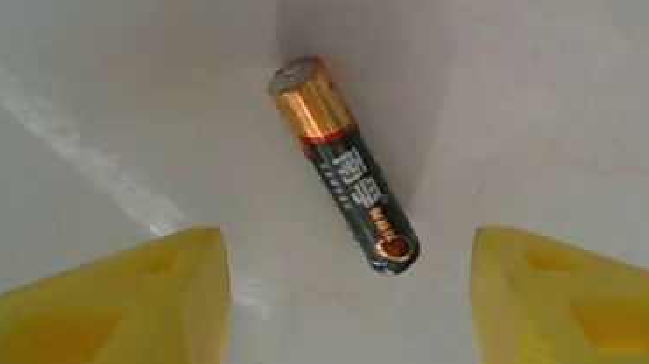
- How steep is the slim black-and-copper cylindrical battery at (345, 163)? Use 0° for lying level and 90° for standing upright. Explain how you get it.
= Ends: upper (288, 63); lower (406, 268)
Axis, lower to upper (right, down, forward): [-0.44, -0.72, -0.54]
Up: [0.19, 0.54, -0.82]
Result: 1 degree
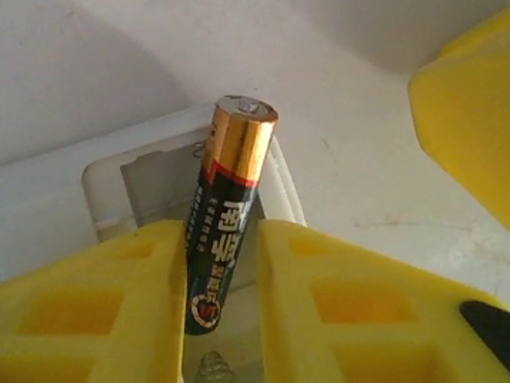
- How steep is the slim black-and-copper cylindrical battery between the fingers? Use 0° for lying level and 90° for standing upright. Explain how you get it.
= Ends: upper (247, 97); lower (195, 335)
Axis, lower to upper (right, down, forward): [0.21, -0.86, -0.46]
Up: [0.21, 0.20, -0.96]
Result: 18 degrees
